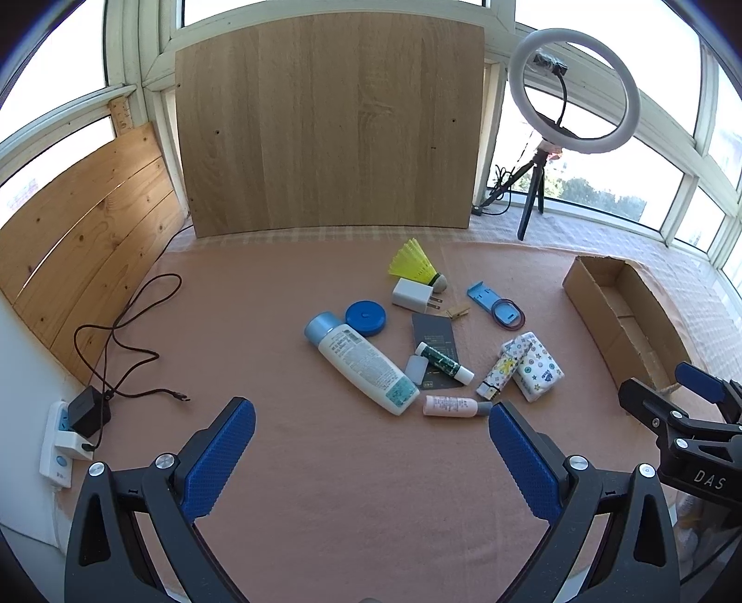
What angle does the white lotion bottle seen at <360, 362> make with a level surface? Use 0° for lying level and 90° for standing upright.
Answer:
4°
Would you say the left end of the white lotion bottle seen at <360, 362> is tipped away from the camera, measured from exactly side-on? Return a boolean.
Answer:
true
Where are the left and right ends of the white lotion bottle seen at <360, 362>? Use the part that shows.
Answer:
<312, 318> and <408, 405>
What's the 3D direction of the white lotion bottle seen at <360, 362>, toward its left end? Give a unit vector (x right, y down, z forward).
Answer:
[-0.71, -0.56, 0.43]
